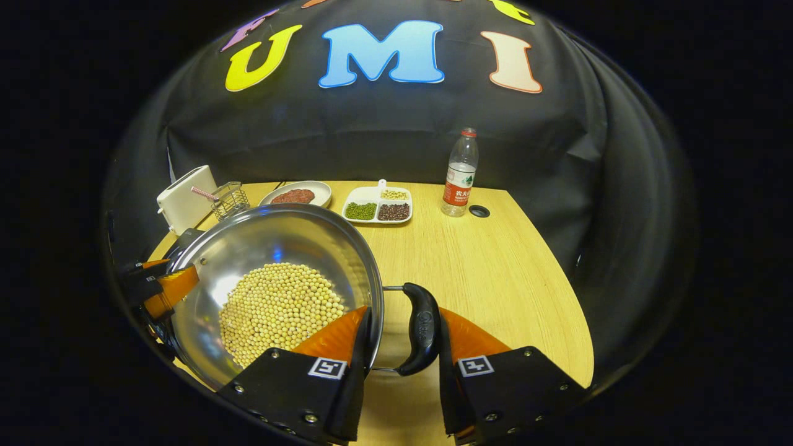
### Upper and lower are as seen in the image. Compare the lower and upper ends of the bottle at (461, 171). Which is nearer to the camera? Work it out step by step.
Ends: upper (468, 127); lower (453, 216)
Axis, lower to upper (right, down, forward): [0.06, -0.89, -0.45]
Result: The upper end

